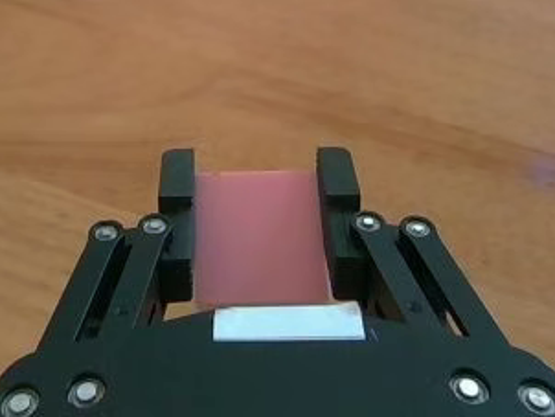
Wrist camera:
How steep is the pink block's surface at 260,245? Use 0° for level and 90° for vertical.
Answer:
8 degrees
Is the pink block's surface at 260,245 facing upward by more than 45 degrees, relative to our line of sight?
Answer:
No
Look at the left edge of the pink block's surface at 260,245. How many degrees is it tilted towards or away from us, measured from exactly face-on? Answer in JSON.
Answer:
{"direction": "away", "degrees": 2}
